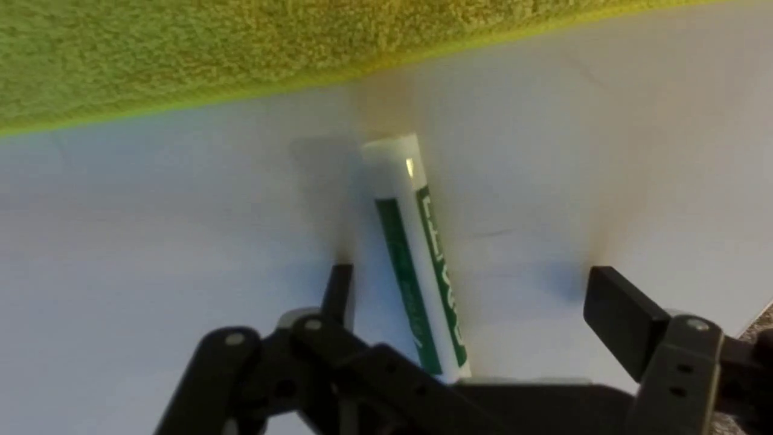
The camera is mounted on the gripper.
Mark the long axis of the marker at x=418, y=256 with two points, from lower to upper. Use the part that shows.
x=450, y=383 and x=388, y=137
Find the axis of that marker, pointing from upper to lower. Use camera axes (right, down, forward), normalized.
x=0.25, y=0.95, z=0.19
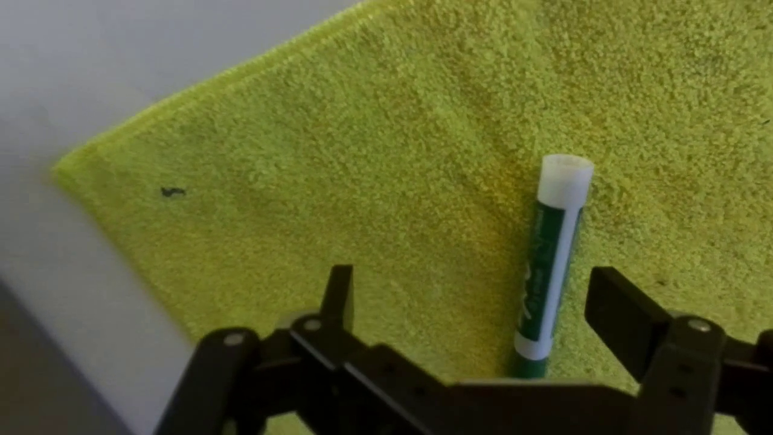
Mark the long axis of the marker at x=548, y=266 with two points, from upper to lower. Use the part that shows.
x=571, y=155 and x=525, y=379
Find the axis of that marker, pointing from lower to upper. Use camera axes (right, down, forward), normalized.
x=0.02, y=-0.91, z=-0.42
